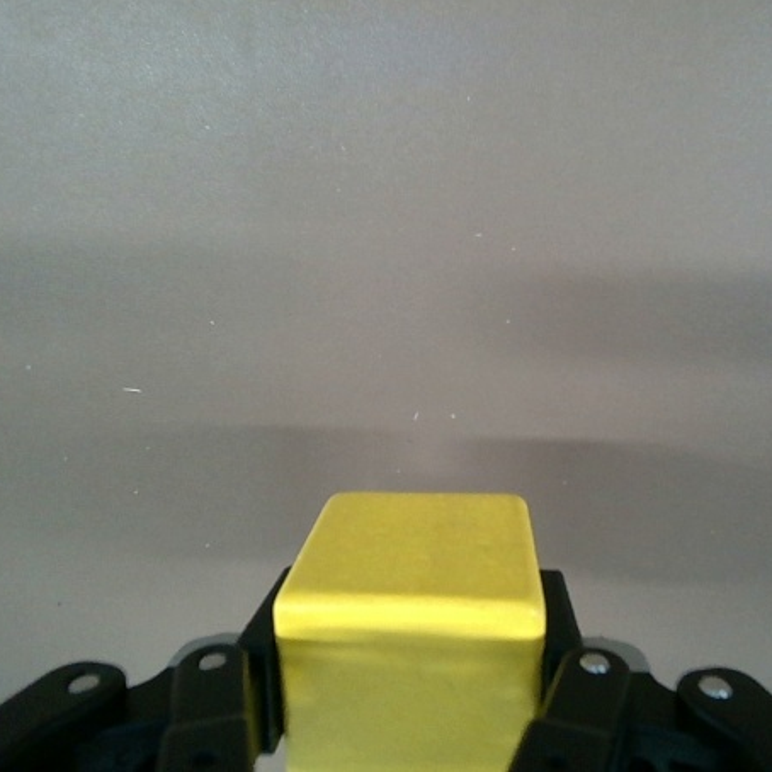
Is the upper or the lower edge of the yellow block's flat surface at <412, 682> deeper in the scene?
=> lower
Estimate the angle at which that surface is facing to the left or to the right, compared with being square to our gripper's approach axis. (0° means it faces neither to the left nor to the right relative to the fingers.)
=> 2 degrees left
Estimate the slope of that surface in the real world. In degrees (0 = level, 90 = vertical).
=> 4 degrees
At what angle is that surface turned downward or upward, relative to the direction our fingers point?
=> 7 degrees down
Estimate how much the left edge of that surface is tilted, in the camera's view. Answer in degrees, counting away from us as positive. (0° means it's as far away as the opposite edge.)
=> 7
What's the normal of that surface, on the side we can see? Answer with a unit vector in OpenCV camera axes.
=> (-0.14, 0.26, -0.96)
